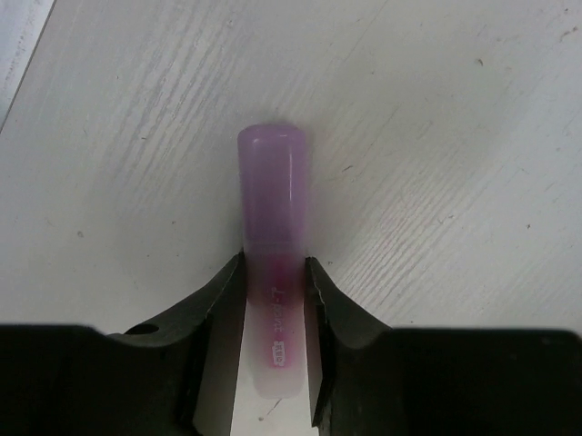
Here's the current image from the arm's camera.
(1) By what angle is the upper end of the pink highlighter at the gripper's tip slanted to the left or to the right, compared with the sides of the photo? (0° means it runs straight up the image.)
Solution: 1° to the left
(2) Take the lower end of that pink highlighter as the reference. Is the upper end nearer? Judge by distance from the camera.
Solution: yes
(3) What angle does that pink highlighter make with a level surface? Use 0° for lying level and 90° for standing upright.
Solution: 3°
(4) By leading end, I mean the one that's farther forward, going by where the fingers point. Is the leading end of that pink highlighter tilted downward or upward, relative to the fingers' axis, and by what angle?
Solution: 54° upward
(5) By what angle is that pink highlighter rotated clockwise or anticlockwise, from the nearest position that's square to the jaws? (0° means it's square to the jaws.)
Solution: 1° anticlockwise
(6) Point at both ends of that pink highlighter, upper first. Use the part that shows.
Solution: column 272, row 124 and column 277, row 397
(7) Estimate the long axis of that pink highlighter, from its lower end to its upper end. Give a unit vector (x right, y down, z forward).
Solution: (0.00, -0.97, -0.24)
